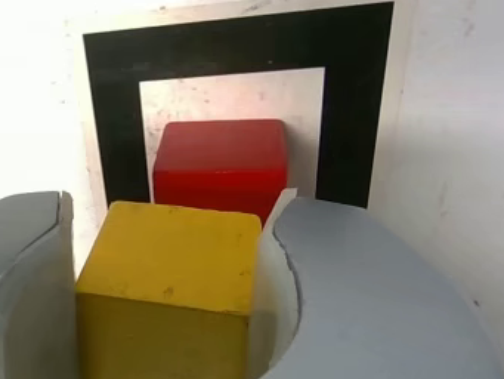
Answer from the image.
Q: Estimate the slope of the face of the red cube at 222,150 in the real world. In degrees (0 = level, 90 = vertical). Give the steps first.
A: Normal (right, down, forward): (0.02, -0.87, -0.49)
Up: (0.02, 0.47, -0.88)
Result: 88°.
